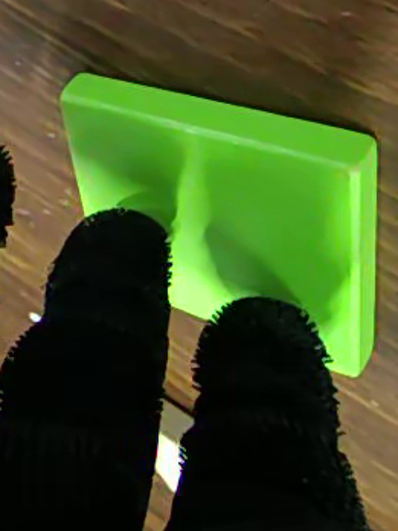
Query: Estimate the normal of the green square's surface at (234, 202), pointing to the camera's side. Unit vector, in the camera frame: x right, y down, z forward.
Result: [-0.44, 0.67, -0.60]
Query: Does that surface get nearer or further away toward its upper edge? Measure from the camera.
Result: nearer
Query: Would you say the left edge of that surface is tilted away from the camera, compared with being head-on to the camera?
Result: yep
